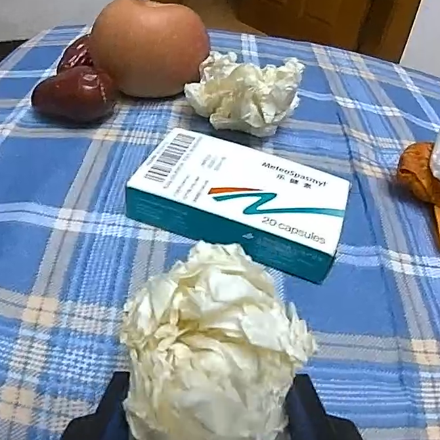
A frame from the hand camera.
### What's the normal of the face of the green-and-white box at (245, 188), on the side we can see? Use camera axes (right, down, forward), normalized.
(0.10, -0.68, -0.73)

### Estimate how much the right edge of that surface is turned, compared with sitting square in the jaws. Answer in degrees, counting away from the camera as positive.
4

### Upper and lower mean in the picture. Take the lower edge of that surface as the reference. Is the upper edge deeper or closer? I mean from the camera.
deeper

